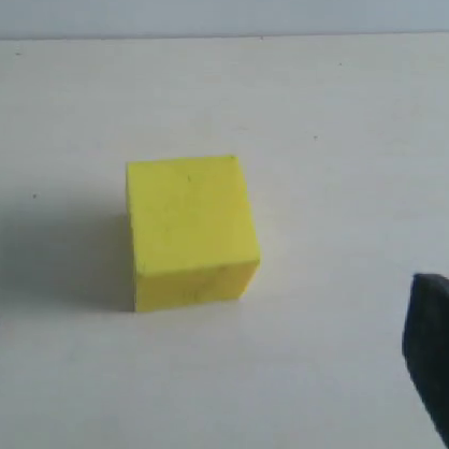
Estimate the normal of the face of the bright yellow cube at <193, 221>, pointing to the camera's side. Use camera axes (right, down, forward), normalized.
x=0.16, y=-0.41, z=-0.90
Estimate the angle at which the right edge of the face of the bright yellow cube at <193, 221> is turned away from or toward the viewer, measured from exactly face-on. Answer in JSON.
{"direction": "away", "degrees": 7}
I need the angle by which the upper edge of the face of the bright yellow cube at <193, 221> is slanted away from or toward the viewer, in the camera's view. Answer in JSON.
{"direction": "away", "degrees": 25}
